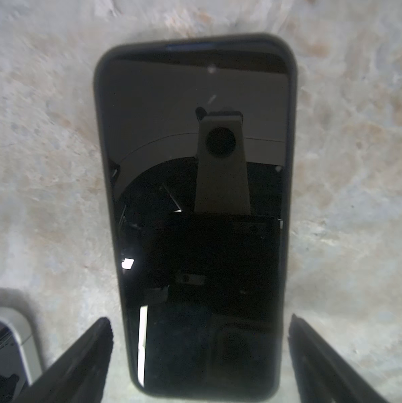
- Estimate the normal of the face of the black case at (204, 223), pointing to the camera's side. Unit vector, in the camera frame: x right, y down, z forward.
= (-0.08, 0.21, -0.97)
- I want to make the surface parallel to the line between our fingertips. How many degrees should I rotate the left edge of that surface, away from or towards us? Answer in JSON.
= {"turn": "towards", "degrees": 5}
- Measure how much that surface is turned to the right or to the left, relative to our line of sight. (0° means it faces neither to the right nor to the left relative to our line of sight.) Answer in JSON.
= {"direction": "left", "degrees": 4}
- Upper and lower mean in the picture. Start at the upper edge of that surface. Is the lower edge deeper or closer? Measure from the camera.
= deeper
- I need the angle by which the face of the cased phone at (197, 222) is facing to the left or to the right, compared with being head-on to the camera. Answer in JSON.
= {"direction": "left", "degrees": 6}
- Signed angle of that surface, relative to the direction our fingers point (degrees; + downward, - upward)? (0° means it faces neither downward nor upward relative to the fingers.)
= -14
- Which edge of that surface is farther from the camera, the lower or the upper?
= the lower edge
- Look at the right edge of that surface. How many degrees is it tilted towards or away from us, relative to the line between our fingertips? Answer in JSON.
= {"direction": "towards", "degrees": 5}
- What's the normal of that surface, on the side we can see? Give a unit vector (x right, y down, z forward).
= (-0.08, 0.21, -0.97)
